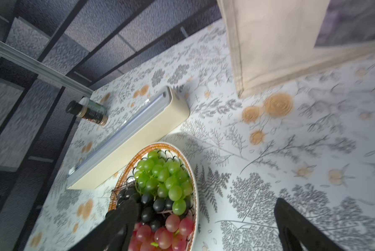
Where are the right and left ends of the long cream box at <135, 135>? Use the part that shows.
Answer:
<182, 96> and <70, 190>
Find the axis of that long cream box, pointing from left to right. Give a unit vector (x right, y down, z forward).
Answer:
(0.76, -0.53, -0.36)
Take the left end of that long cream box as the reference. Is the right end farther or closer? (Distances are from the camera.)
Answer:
Closer.
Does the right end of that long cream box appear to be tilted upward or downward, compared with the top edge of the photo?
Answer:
Upward.
